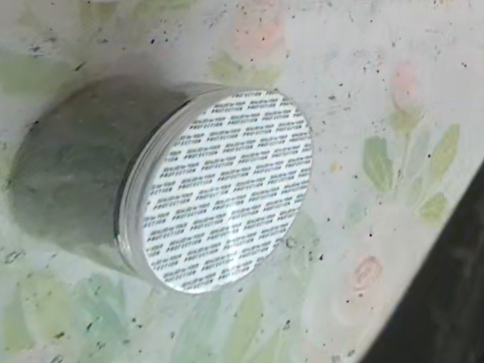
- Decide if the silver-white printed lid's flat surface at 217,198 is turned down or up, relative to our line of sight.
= down
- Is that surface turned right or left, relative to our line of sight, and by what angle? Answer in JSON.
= {"direction": "right", "degrees": 34}
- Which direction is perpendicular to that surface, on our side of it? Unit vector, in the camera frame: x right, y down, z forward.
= (0.56, 0.20, -0.80)
